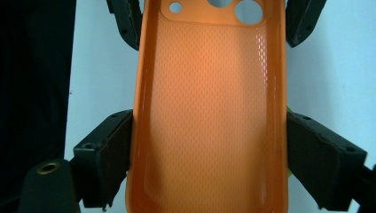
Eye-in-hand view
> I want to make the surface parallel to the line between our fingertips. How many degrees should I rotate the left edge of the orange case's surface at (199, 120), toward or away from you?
turn it away from me by 1°
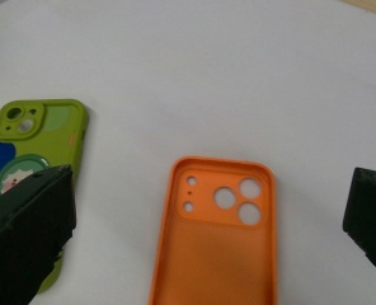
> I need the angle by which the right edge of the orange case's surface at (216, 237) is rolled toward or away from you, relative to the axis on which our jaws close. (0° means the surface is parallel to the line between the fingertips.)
toward by 3°
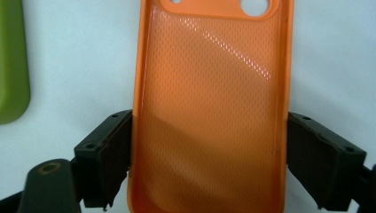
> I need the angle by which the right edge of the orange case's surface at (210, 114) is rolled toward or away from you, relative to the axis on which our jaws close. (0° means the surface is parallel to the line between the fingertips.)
toward by 2°
